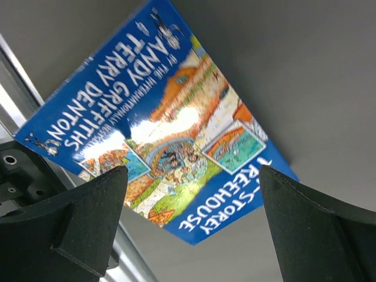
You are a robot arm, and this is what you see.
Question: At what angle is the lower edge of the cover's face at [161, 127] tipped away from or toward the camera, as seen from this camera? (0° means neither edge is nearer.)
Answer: 30° away from the camera

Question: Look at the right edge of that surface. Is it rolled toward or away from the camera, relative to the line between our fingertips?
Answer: away from the camera

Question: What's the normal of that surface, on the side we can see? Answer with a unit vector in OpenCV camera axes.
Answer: (0.15, 0.55, -0.82)

